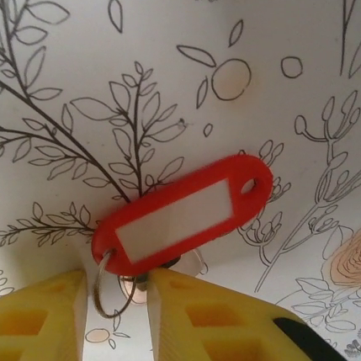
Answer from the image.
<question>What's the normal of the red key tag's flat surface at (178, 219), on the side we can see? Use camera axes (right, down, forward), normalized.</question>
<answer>x=0.37, y=0.53, z=-0.76</answer>
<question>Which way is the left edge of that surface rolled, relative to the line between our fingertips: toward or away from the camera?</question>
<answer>Toward the camera.</answer>
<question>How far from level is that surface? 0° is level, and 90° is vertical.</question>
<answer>3 degrees.</answer>
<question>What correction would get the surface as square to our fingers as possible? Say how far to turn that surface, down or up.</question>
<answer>Turn it up by 4 degrees.</answer>
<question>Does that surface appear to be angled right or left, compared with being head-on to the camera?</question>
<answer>Right.</answer>
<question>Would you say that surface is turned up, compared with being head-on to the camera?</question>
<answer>Nope.</answer>
